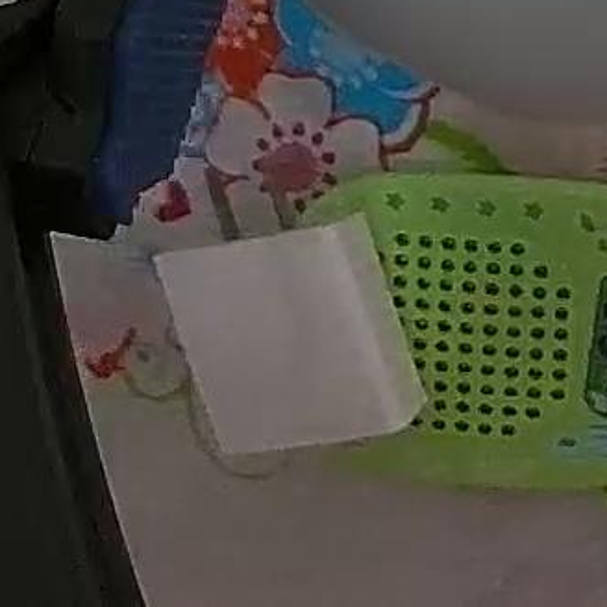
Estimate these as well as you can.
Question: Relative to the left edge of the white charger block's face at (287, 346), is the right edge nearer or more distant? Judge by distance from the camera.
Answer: nearer

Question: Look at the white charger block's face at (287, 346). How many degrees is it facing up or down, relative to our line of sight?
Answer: down by 16°

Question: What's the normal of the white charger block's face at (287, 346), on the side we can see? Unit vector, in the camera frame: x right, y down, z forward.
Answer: [-0.26, 0.23, -0.94]

